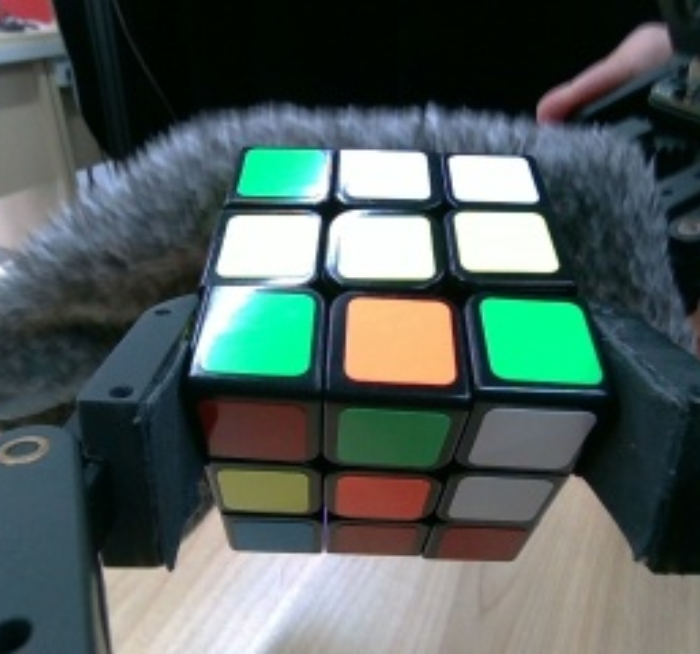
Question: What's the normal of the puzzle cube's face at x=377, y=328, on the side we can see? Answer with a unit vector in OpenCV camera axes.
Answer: (0.02, -0.58, -0.81)

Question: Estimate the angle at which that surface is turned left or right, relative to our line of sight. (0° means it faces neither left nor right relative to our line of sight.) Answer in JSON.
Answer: {"direction": "right", "degrees": 4}

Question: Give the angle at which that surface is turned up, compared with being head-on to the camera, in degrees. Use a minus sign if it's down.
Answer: 35

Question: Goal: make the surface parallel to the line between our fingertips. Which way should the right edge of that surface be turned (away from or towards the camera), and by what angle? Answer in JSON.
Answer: {"turn": "away", "degrees": 1}

